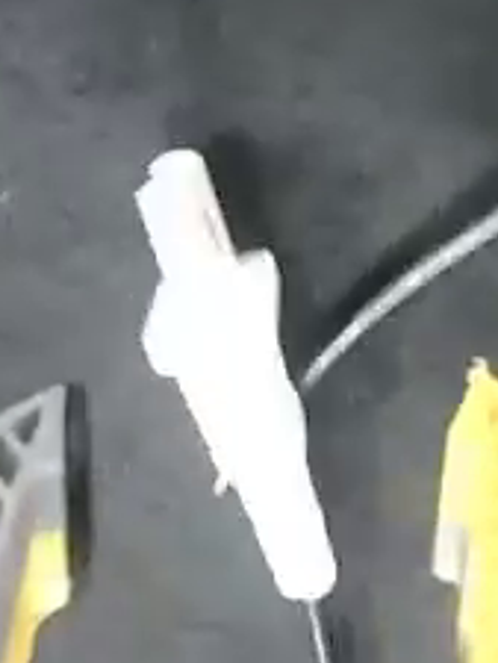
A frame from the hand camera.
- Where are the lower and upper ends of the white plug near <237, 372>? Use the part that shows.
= <312, 601> and <165, 153>
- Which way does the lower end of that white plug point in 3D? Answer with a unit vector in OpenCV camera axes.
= (0.30, 0.93, 0.21)
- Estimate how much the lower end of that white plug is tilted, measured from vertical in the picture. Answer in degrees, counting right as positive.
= 18
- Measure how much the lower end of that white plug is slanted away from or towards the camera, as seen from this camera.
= away from the camera by 14°
